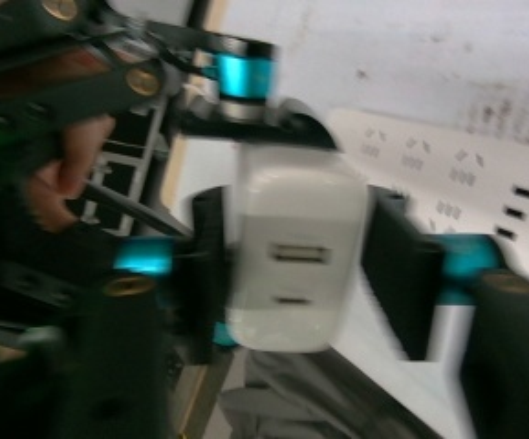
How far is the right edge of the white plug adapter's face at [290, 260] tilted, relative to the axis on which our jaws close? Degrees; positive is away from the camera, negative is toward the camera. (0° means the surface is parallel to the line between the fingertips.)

5

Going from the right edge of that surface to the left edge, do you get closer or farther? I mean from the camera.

closer

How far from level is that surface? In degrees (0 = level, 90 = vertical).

60 degrees

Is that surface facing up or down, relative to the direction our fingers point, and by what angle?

2 degrees down

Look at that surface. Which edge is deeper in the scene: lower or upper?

the lower edge

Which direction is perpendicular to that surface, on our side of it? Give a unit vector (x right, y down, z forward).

x=0.12, y=0.34, z=-0.93

